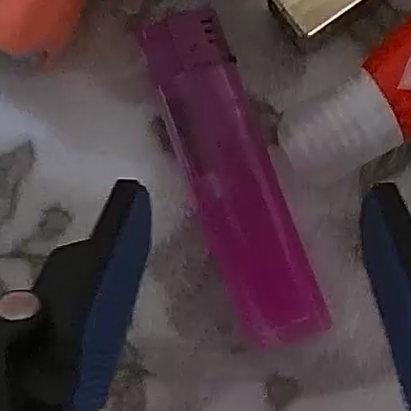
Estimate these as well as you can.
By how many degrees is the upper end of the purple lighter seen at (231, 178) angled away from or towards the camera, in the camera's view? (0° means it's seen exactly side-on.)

Away by 2 degrees

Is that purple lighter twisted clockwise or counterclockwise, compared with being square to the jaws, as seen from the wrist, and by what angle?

Counterclockwise by 22 degrees

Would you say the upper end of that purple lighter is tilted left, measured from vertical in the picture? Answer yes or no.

Yes

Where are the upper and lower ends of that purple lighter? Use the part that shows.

(173, 10) and (293, 344)

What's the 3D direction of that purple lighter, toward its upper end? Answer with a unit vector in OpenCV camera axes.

(-0.33, -0.94, -0.01)

